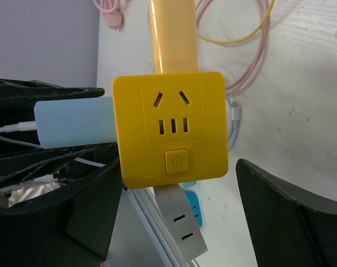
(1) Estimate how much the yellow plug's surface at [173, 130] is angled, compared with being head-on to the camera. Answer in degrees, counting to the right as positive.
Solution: 6
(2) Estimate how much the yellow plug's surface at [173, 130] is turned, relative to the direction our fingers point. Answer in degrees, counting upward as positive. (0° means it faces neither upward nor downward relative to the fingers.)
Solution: 41
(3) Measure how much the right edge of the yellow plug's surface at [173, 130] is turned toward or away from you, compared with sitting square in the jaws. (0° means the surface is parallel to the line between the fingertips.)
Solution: 8° away
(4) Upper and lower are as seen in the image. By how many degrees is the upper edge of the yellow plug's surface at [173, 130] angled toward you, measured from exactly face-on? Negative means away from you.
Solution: 8
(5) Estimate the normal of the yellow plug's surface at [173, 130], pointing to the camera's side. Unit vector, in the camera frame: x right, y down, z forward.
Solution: x=0.08, y=0.15, z=-0.99
